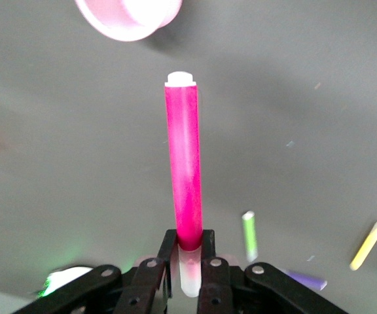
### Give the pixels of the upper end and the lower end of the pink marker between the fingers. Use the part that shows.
(179,72) and (192,296)

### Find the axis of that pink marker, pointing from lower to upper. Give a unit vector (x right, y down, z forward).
(-0.05, -0.94, -0.34)

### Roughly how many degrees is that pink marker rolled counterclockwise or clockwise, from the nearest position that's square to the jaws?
0°

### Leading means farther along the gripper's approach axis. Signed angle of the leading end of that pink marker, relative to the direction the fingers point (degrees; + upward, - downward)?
-74

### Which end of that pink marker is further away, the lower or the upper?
the lower end

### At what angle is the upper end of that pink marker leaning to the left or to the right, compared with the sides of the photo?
to the left by 3°

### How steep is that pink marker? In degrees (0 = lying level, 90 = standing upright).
11°

